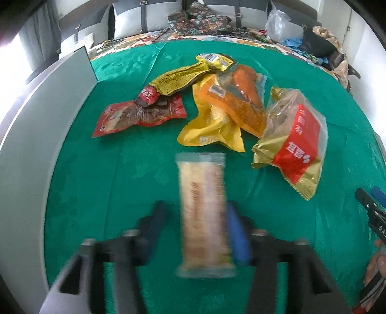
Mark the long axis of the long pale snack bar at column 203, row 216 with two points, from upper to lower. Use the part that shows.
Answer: column 199, row 151 and column 206, row 279
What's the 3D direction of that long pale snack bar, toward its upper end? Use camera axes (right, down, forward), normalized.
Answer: x=-0.04, y=-0.90, z=0.44
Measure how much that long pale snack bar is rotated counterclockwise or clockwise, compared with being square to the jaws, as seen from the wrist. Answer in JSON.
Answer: {"direction": "counterclockwise", "degrees": 3}
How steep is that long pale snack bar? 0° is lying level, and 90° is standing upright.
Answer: 5 degrees
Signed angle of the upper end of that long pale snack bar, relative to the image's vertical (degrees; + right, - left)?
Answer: -3
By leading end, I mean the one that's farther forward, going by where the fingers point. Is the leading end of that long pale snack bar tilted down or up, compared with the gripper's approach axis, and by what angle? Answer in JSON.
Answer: {"direction": "up", "degrees": 52}
